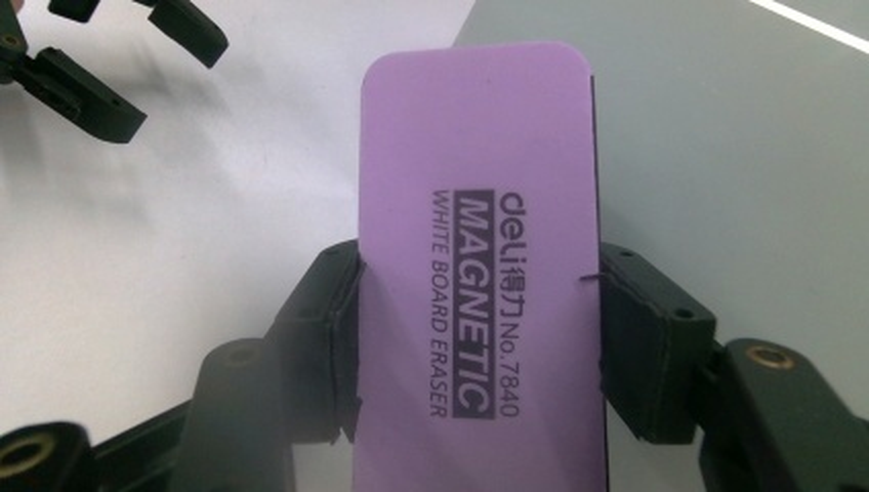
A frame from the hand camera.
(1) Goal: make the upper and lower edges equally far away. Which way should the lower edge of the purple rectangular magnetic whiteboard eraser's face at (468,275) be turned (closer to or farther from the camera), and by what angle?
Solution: Turn it 3° farther from the camera
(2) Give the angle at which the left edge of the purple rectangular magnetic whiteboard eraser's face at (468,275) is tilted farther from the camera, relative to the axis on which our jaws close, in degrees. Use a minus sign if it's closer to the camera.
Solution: 8
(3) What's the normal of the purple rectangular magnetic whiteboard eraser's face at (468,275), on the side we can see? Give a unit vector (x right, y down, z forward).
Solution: x=-0.12, y=-0.12, z=-0.99
